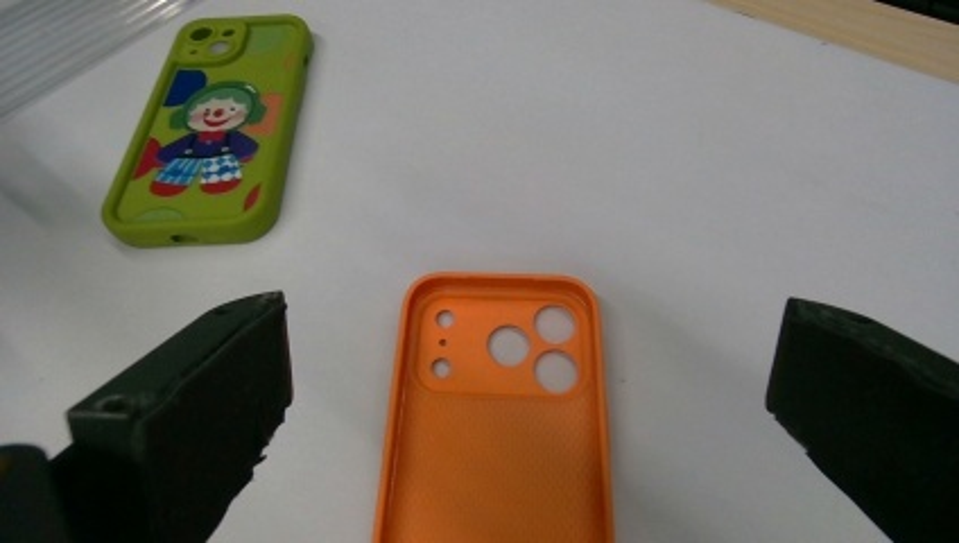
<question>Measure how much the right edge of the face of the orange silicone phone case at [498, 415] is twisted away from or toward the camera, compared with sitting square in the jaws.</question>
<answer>Toward the camera by 3°</answer>
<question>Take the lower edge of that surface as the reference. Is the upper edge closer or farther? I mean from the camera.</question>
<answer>Farther</answer>
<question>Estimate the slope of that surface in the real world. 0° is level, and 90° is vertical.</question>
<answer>1°</answer>
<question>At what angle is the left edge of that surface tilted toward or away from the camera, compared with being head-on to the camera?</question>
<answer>Away from the camera by 1°</answer>
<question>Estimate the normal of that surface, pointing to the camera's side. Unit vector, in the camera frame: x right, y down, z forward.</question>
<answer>[-0.05, -0.49, -0.87]</answer>
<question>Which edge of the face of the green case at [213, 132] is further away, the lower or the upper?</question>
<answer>The upper edge</answer>
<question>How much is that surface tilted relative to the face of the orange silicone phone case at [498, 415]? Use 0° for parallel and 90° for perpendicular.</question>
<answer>1°</answer>
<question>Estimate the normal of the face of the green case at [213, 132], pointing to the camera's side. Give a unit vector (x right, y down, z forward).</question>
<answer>[-0.04, -0.49, -0.87]</answer>
